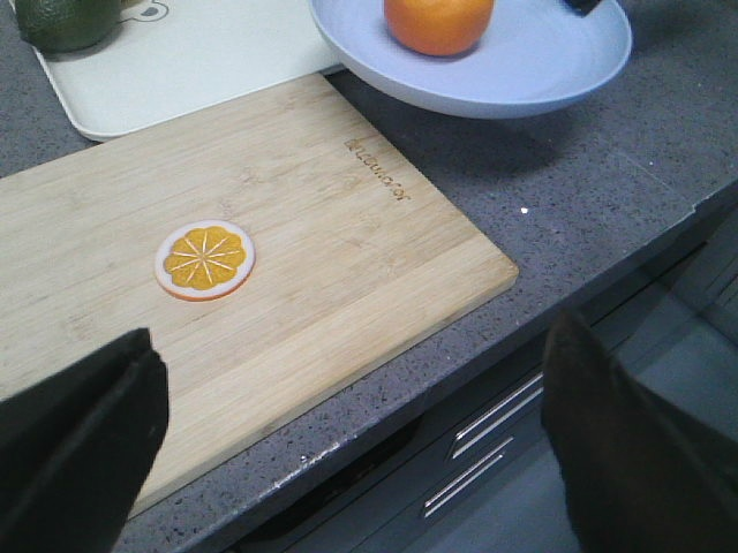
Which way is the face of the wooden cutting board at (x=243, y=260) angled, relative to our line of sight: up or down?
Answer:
Up.
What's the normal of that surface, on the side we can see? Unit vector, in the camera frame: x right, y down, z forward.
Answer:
(0.05, -0.58, -0.81)
